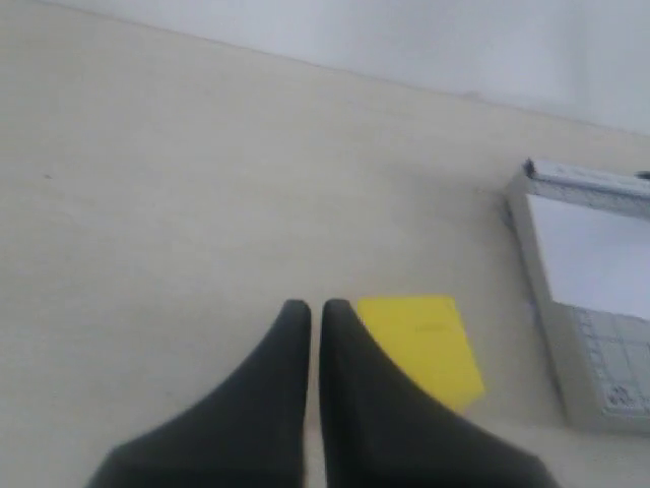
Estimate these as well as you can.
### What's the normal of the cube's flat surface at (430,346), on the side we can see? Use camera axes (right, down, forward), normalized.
[0.17, -0.59, -0.79]

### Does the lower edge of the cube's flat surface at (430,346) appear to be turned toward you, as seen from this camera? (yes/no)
Yes.

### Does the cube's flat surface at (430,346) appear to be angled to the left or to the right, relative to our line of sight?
To the right.

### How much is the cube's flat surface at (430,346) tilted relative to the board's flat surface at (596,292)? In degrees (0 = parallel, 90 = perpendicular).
2 degrees.

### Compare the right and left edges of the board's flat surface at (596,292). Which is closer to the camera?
The left edge.

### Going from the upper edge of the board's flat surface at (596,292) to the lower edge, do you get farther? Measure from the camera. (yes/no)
No.

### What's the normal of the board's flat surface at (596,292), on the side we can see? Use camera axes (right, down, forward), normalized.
[0.18, -0.61, -0.77]

